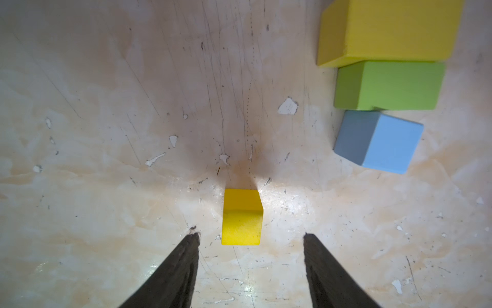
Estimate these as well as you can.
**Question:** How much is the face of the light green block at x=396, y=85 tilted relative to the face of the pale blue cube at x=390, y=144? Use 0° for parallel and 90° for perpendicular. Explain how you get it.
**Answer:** Normal (right, down, forward): (0.07, 0.34, -0.94)
Other normal: (0.07, 0.31, -0.95)
Result: 1 deg

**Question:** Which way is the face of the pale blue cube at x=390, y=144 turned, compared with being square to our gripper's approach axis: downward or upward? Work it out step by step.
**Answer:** Normal (right, down, forward): (0.07, 0.31, -0.95)
Fingers: (0.01, -0.48, 0.88)
Result: up

